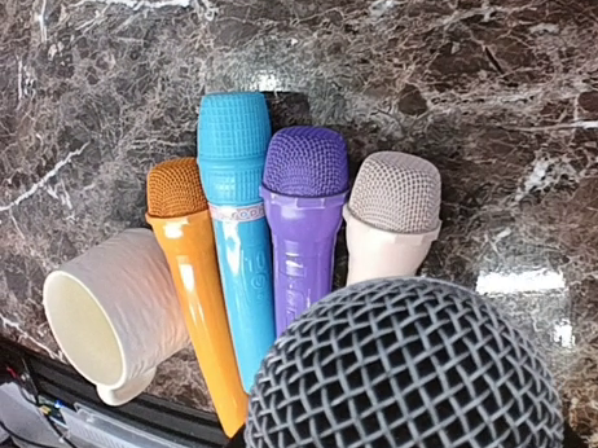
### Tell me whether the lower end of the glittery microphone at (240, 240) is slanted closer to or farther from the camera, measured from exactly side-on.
farther

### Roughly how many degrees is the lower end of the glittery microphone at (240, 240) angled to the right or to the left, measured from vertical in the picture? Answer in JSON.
{"direction": "right", "degrees": 7}

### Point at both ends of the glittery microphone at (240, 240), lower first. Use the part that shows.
(263, 387) and (229, 93)

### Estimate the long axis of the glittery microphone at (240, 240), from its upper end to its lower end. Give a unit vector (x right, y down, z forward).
x=0.05, y=0.93, z=0.37

